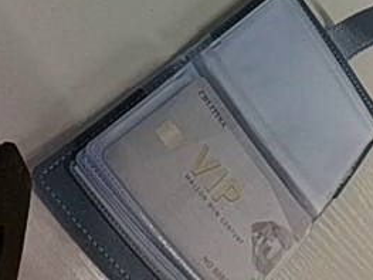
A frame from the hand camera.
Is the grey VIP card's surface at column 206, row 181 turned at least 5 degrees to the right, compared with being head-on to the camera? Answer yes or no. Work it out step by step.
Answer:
Normal (right, down, forward): x=0.46, y=-0.06, z=-0.88
Result: Yes.
